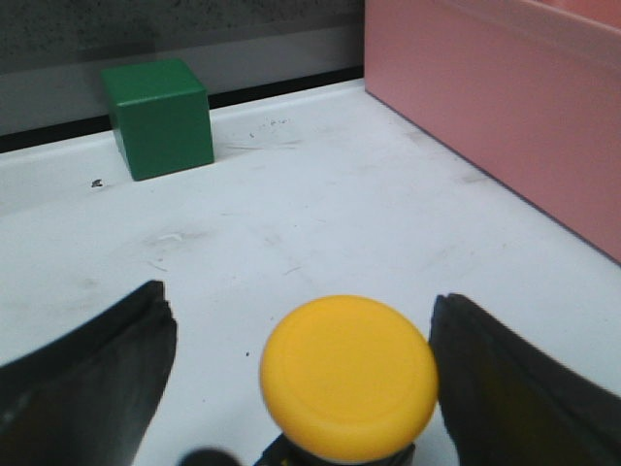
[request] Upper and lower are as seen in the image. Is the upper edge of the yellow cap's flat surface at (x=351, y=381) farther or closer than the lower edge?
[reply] farther
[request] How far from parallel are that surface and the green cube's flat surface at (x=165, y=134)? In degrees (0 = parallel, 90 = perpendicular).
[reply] 89 degrees
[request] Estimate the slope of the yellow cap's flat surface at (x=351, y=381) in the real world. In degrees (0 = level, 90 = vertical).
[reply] 2 degrees
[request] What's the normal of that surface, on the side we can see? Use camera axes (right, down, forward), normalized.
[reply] [0.01, -0.73, -0.68]
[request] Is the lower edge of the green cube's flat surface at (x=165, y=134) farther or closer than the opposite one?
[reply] farther
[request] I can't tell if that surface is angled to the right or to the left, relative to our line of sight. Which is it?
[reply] to the right
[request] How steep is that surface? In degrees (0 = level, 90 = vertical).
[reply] 90 degrees
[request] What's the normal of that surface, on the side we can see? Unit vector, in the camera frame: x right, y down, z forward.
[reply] [0.46, 0.60, -0.65]
